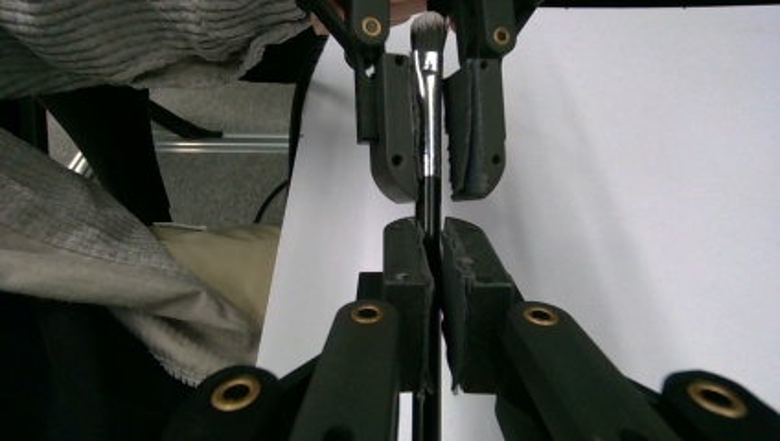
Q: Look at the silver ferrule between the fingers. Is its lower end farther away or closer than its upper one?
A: Closer.
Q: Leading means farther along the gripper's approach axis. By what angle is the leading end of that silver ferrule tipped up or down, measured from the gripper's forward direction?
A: 60° up.
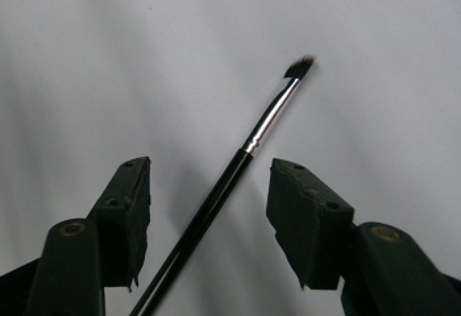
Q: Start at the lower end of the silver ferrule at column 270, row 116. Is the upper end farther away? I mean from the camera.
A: Yes.
